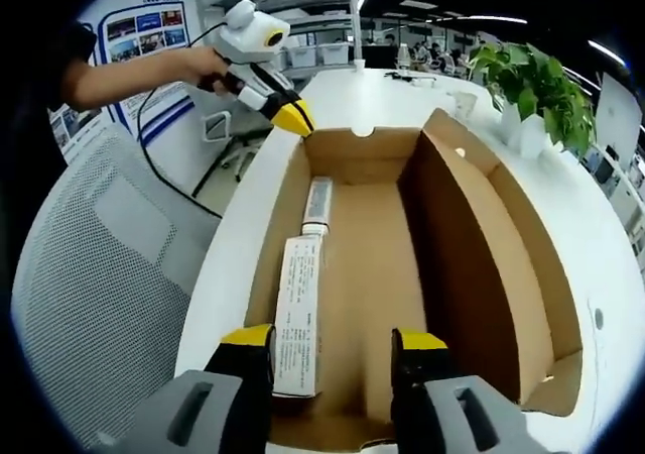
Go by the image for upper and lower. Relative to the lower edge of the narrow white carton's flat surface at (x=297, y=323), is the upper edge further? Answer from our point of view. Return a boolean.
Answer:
true
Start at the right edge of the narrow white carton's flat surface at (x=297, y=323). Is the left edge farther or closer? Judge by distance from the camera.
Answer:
farther
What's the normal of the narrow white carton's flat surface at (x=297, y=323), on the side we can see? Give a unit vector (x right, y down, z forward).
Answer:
[-0.07, -0.65, -0.76]
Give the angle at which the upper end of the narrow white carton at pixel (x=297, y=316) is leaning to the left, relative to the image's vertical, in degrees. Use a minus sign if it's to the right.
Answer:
-4
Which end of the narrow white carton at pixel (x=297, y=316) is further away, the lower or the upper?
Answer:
the upper end
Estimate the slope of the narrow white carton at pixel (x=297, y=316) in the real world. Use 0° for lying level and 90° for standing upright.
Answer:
0 deg
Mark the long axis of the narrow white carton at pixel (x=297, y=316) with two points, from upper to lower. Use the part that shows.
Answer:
(x=304, y=234) and (x=294, y=397)
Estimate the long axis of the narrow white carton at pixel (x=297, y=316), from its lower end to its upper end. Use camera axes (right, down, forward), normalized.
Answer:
[0.03, -0.76, 0.65]
